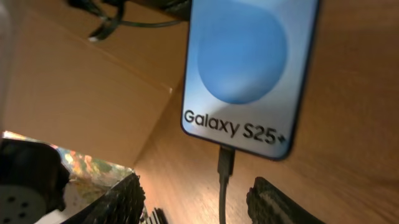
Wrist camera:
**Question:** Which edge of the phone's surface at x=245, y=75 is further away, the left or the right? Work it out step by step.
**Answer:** Normal (right, down, forward): [-0.50, 0.07, -0.86]
Result: left

